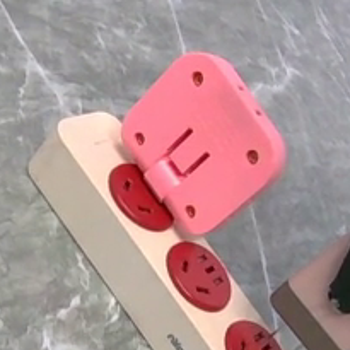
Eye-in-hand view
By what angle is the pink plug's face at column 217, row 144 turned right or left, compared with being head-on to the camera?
19 degrees left

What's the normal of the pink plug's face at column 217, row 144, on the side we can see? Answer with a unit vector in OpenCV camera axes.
(-0.37, 0.06, -0.93)

